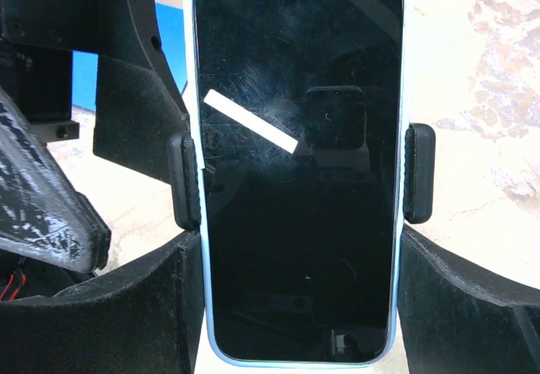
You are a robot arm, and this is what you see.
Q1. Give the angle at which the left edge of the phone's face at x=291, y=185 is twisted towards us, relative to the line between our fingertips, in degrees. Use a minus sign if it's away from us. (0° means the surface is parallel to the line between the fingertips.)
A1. -2

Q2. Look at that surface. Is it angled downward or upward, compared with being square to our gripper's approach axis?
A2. Upward.

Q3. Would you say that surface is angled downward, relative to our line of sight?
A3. Yes.

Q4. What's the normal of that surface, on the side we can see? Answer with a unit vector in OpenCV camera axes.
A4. (-0.13, 0.18, -0.97)

